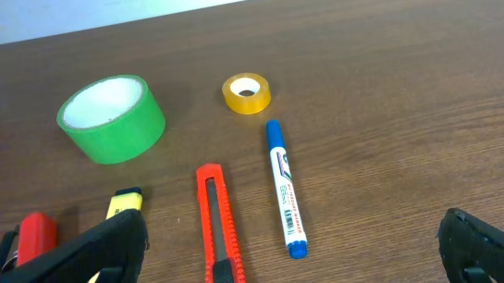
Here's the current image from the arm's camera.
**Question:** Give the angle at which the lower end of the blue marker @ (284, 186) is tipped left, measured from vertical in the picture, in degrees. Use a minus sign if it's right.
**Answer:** -12

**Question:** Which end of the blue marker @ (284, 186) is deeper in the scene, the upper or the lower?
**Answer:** Upper

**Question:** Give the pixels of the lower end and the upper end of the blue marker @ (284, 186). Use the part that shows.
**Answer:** (299, 258) and (271, 120)

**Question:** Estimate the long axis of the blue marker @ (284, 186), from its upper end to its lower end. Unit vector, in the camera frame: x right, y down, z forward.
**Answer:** (0.09, 0.70, -0.71)

